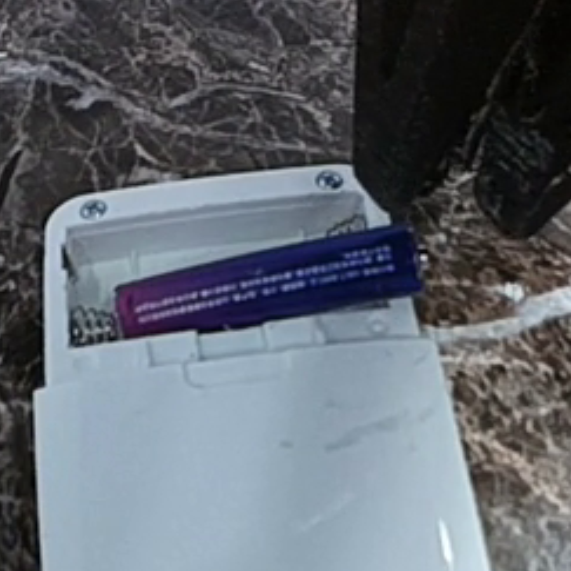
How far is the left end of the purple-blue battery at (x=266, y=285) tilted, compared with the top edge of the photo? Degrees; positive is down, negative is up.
11
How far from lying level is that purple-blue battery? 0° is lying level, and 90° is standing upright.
12°
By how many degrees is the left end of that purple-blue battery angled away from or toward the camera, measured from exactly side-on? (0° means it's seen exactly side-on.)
7° away
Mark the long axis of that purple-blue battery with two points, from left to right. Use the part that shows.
(x=117, y=318) and (x=417, y=259)
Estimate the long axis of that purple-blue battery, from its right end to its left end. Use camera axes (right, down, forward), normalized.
x=-0.98, y=0.19, z=0.10
